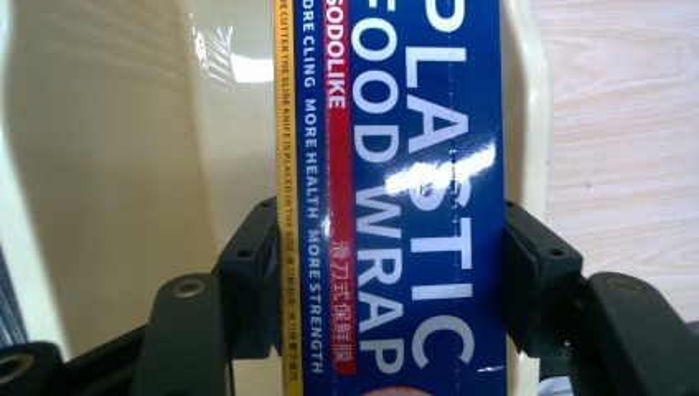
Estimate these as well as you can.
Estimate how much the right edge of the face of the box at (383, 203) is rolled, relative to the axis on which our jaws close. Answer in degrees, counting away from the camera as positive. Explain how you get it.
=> Normal (right, down, forward): (0.07, 0.02, -1.00)
Line between the fingertips: (1.00, 0.00, 0.00)
Result: 4
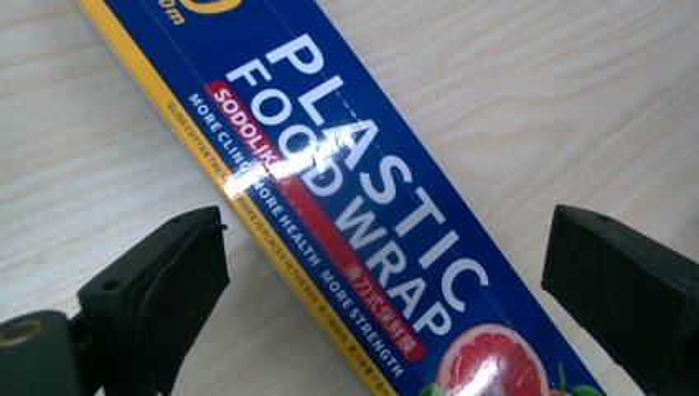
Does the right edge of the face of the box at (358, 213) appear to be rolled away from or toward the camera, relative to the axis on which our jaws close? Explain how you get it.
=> Normal (right, down, forward): (0.21, -0.15, -0.97)
Line between the fingertips: (1.00, 0.00, 0.00)
Result: Away.
